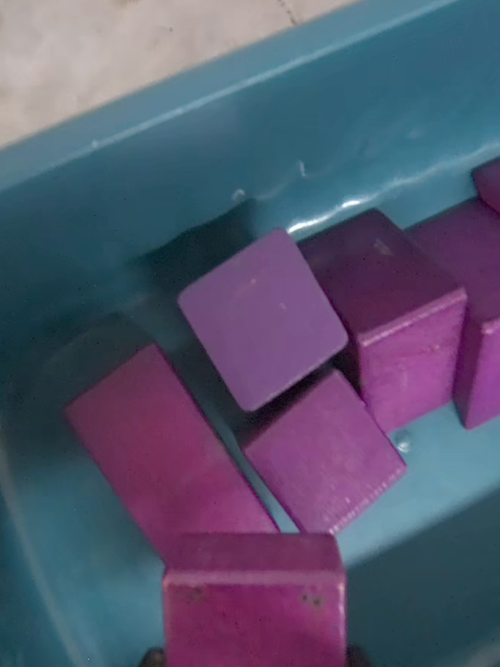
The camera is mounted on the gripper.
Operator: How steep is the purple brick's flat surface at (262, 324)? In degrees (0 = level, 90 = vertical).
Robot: 3 degrees.
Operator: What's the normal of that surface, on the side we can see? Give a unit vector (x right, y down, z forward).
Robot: (0.10, -0.10, -0.99)
